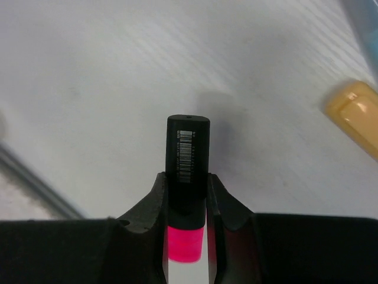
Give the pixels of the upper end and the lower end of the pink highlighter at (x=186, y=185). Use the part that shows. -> (x=187, y=115) and (x=185, y=262)
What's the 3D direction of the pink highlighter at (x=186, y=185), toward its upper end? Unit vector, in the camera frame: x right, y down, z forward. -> (0.01, -0.96, -0.29)
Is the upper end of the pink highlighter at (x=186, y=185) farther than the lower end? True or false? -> False.
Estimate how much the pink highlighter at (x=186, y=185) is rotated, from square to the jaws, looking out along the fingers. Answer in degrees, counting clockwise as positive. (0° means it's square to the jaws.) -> 2
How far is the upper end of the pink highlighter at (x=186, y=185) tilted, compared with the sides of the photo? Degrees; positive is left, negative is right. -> -1
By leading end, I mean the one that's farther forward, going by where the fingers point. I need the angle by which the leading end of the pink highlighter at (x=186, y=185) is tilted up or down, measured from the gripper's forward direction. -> Up by 59°.
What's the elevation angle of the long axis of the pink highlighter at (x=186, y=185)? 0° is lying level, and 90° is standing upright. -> 6°.
